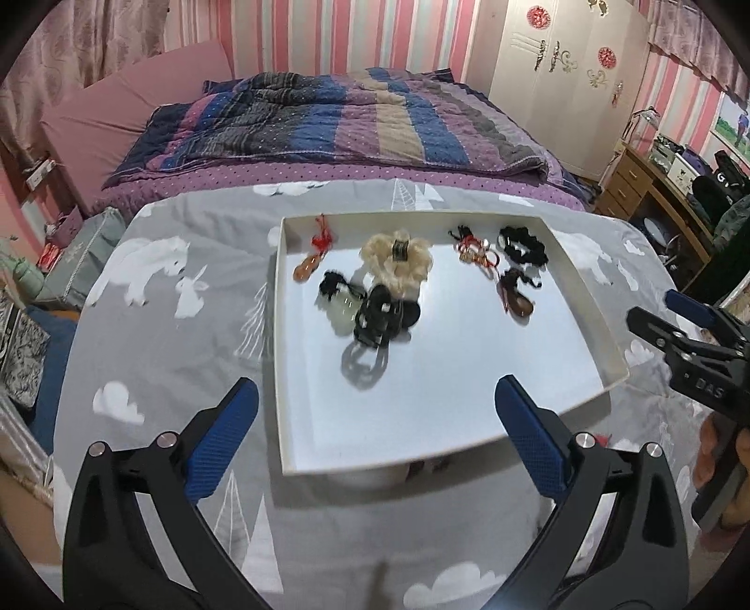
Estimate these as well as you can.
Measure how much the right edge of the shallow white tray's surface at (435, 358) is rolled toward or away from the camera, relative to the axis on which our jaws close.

4° away

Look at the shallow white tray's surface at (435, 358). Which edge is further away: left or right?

right

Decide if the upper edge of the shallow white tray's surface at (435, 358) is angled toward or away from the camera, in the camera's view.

away

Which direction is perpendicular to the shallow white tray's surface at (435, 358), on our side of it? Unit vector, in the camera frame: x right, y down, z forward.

[0.09, -0.55, -0.83]

